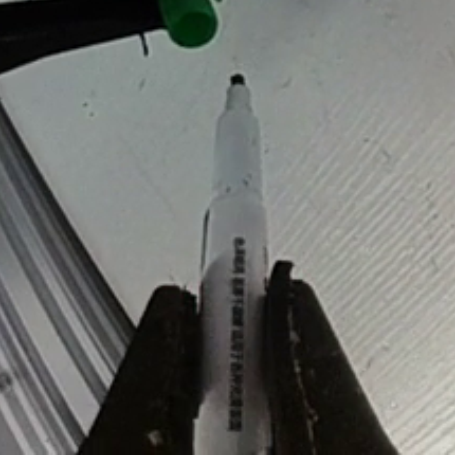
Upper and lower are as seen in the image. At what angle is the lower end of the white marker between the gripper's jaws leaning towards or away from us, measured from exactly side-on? Towards by 46 deg.
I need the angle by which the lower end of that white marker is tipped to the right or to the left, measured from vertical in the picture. Left by 1 deg.
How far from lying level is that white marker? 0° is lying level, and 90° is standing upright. 37 deg.
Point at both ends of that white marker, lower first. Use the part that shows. column 229, row 454 and column 238, row 75
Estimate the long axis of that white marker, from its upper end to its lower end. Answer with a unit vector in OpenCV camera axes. (-0.02, 0.71, -0.71)
